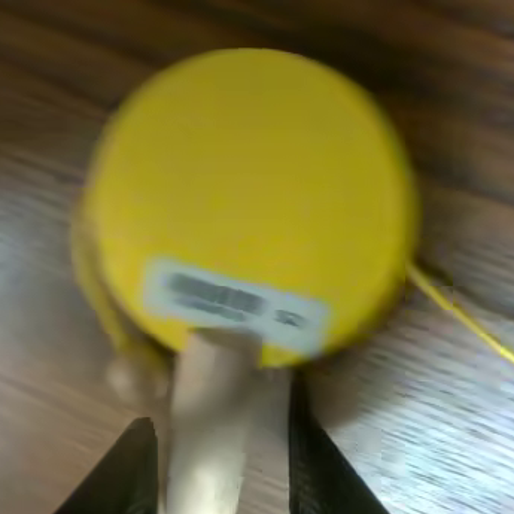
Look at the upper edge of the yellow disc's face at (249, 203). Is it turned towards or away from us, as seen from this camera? towards us
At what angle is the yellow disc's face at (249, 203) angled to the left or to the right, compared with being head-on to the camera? 4° to the left
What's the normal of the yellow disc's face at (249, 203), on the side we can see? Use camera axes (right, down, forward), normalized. (-0.06, 0.26, -0.96)
